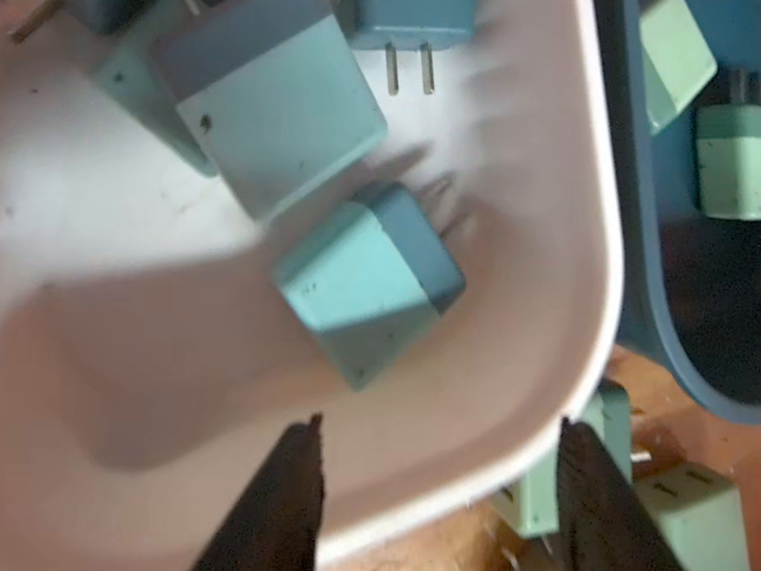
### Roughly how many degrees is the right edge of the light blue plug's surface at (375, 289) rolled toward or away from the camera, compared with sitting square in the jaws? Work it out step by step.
Normal (right, down, forward): (0.30, 0.19, -0.93)
Line between the fingertips: (1.00, 0.01, -0.08)
Result: 22 deg away from the camera.

